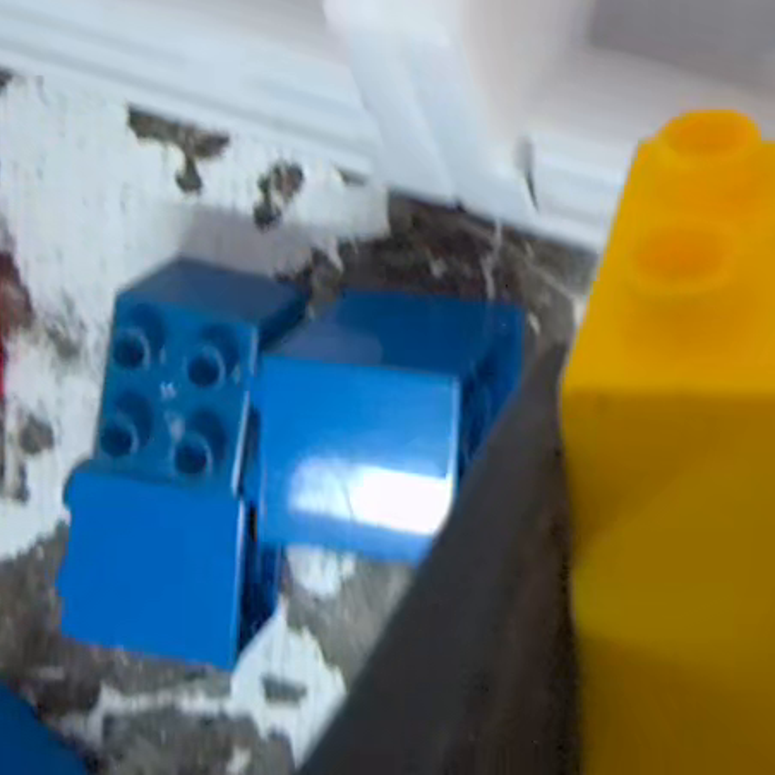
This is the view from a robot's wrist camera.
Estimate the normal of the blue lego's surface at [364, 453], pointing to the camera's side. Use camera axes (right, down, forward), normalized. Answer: [-0.41, 0.39, -0.83]
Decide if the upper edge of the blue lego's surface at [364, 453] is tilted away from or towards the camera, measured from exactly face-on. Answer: towards the camera
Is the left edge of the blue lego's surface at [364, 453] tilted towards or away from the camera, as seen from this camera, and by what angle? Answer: 27 deg away from the camera
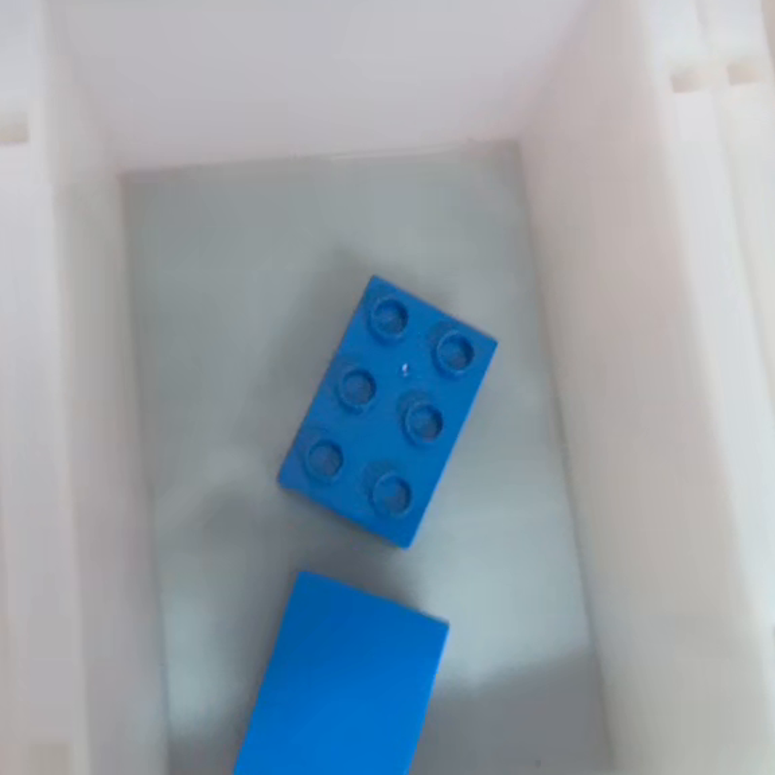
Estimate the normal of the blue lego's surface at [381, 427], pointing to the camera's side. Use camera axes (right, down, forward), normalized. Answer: [0.08, -0.18, -0.98]
